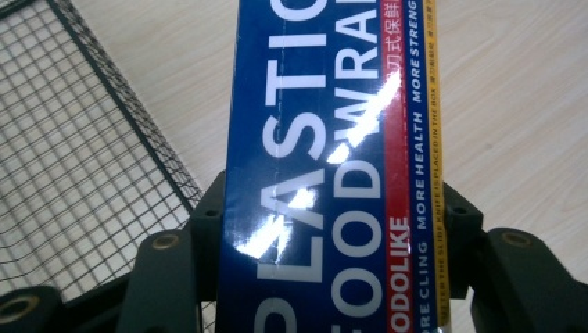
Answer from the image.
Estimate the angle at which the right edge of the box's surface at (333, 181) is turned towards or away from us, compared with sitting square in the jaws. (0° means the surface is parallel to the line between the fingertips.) towards by 5 degrees
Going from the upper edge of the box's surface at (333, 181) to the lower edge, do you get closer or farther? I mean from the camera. closer
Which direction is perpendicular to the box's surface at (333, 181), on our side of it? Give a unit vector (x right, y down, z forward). x=-0.09, y=-0.20, z=-0.98
